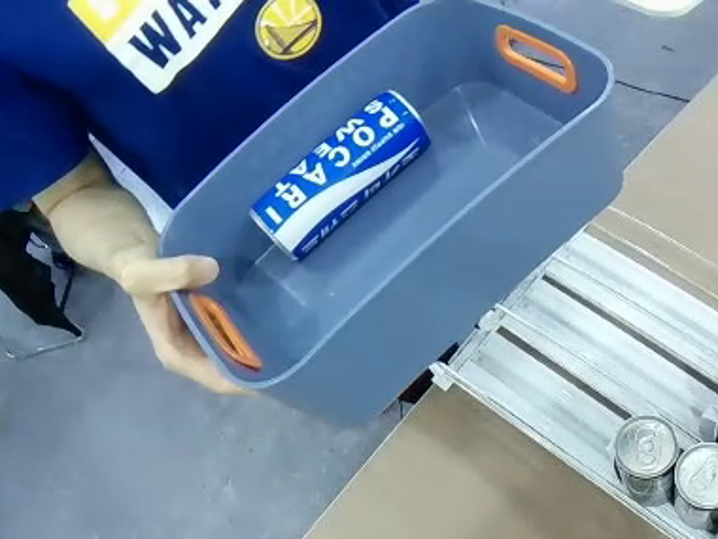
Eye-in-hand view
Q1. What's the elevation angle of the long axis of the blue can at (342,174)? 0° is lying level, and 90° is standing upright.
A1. 1 degree

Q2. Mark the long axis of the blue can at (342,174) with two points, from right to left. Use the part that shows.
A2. (415,112) and (271,238)

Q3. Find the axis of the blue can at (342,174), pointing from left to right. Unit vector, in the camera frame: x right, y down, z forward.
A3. (0.74, -0.68, 0.03)

